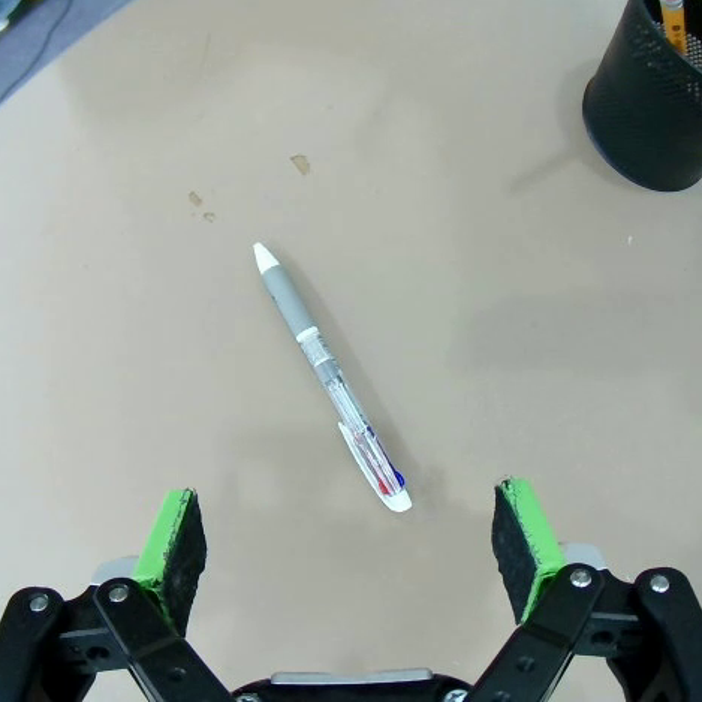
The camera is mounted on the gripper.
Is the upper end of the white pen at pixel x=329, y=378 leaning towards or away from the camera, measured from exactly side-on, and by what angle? away from the camera by 6°
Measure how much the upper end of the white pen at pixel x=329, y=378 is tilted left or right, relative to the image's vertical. left by 28°
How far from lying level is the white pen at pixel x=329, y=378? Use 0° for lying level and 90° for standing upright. 1°
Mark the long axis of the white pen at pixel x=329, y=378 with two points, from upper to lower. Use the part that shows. x=257, y=242 and x=402, y=513
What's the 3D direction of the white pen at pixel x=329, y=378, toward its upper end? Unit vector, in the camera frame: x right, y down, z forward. (-0.47, -0.87, 0.12)
